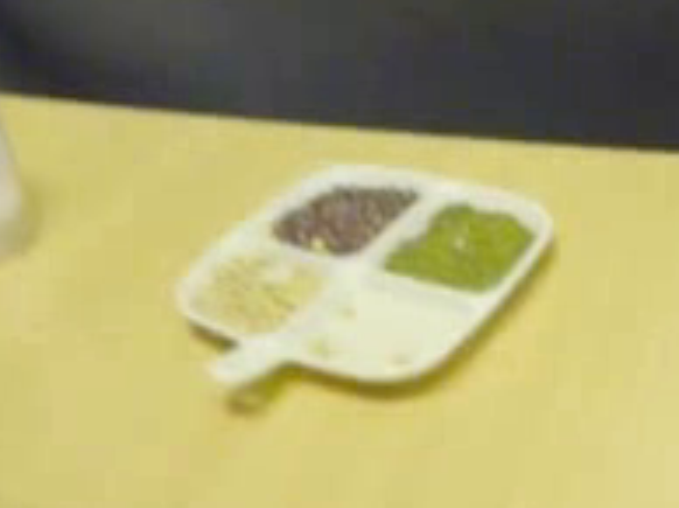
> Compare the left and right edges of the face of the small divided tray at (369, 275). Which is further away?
left
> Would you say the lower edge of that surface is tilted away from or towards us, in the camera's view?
towards
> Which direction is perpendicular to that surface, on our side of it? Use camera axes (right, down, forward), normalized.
x=-0.17, y=-0.81, z=-0.56
